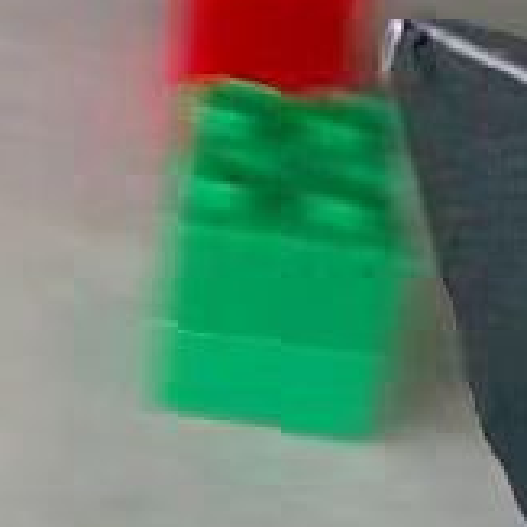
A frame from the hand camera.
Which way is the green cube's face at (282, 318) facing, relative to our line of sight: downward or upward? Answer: Downward
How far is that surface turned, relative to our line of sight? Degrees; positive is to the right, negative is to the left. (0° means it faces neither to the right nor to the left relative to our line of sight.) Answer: 0
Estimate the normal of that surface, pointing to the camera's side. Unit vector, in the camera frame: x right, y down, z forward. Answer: x=-0.01, y=0.59, z=-0.81
